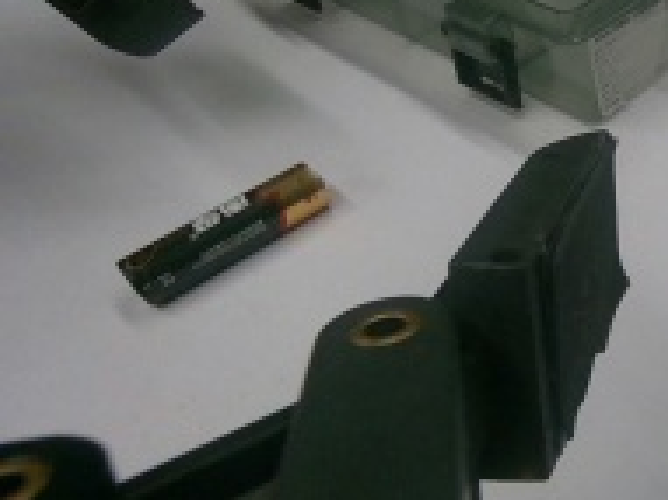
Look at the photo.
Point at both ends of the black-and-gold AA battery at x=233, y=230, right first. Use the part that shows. x=320, y=182 and x=133, y=285
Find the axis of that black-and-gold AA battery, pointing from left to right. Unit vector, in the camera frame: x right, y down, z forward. [0.83, -0.55, 0.07]
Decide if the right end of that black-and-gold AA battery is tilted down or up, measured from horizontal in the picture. Up
